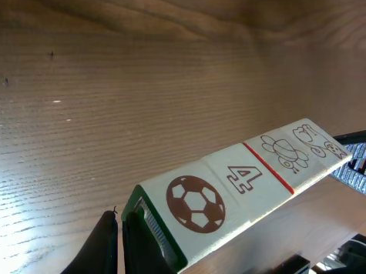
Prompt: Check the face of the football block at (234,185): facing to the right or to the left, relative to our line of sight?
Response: right

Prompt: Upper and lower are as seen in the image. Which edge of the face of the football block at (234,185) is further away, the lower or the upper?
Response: upper

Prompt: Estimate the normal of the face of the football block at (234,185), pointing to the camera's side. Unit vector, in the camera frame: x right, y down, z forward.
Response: [0.38, -0.66, -0.65]

